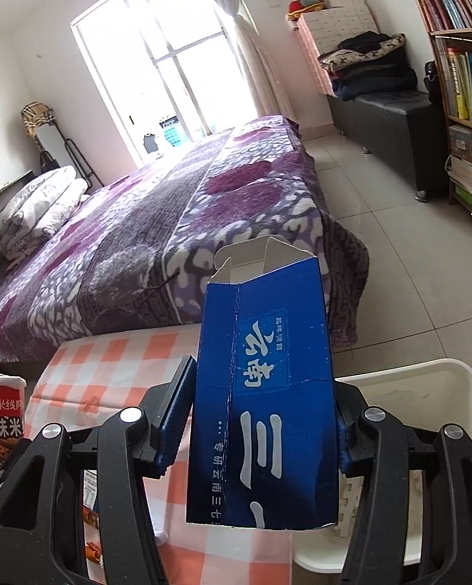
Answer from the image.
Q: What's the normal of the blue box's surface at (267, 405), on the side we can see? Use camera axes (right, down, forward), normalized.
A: x=-0.42, y=-0.52, z=-0.75
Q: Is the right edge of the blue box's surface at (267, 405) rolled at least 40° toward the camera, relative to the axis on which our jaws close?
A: no
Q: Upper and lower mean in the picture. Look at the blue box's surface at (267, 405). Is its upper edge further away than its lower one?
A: yes
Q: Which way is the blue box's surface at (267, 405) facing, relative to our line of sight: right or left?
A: left
